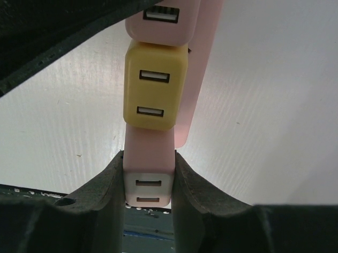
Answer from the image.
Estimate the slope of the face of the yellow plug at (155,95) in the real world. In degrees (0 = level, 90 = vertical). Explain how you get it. Normal (right, down, forward): x=-0.01, y=0.63, z=-0.78
Up: x=0.00, y=0.61, z=-0.79
Result: 1°
